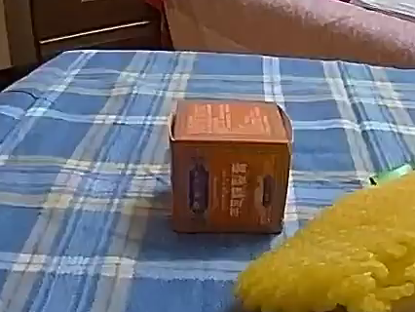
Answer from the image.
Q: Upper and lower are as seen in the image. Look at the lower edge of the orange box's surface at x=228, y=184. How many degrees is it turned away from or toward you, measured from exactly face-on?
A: 27° away from me.
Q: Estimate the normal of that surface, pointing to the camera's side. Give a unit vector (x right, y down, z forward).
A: [-0.02, 0.41, -0.91]
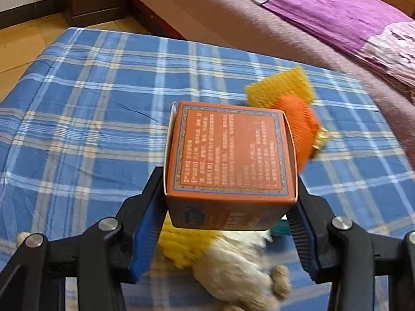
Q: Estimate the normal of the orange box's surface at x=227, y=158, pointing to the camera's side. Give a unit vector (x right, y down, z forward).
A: [0.04, -0.44, -0.90]
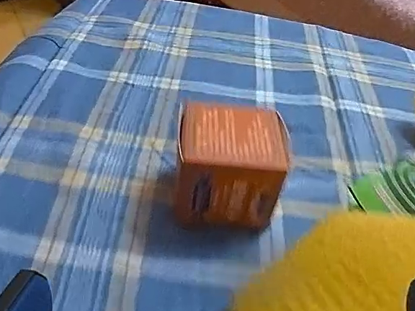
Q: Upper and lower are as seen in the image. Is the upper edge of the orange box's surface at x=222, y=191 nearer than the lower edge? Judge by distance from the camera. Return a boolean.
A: True
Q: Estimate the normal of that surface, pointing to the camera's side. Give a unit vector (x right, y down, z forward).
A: [-0.02, 0.65, -0.76]
